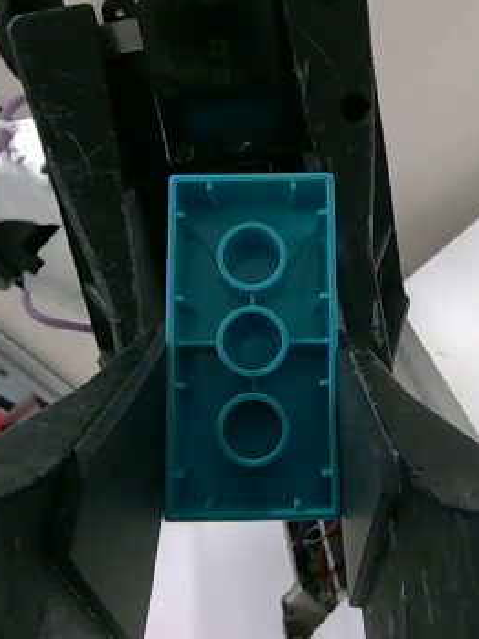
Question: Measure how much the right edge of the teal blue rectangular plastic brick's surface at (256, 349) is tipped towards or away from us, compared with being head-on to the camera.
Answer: 0 degrees.

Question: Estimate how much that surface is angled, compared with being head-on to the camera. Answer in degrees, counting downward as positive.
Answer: -7

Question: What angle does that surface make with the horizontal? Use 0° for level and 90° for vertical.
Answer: 61 degrees.

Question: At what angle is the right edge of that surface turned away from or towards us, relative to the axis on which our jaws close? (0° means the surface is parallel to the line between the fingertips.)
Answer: Away from us by 3 degrees.

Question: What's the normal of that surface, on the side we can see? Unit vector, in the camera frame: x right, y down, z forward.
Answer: (-0.02, -0.17, -0.99)

